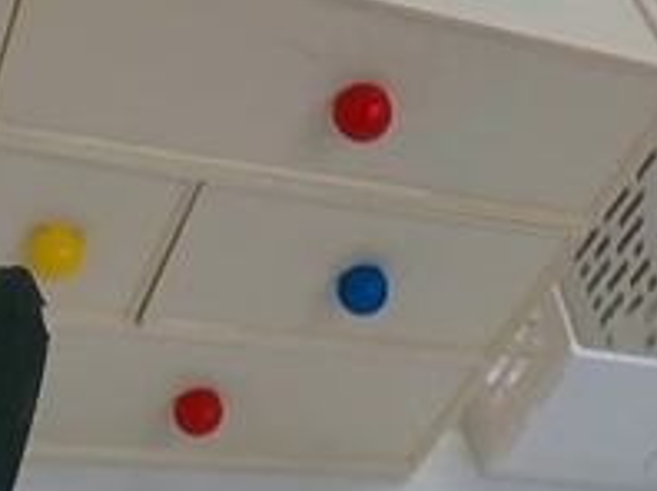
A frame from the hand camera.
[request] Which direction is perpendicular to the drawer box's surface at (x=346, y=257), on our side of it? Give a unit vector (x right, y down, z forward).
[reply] (0.18, 0.73, -0.66)
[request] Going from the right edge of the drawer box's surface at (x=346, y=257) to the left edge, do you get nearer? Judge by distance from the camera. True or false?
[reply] true
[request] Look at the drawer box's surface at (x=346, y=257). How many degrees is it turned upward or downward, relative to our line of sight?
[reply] 48 degrees down
